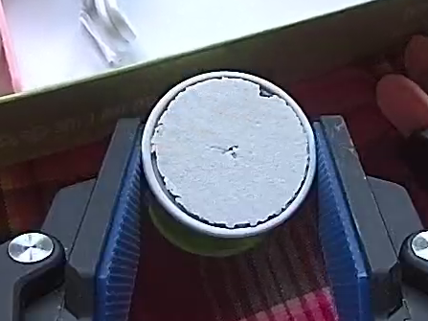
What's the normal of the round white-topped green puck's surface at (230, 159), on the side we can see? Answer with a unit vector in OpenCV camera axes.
(0.15, -0.32, -0.94)
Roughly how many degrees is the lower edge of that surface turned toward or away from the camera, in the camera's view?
19° toward the camera
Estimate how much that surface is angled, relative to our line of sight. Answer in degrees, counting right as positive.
10
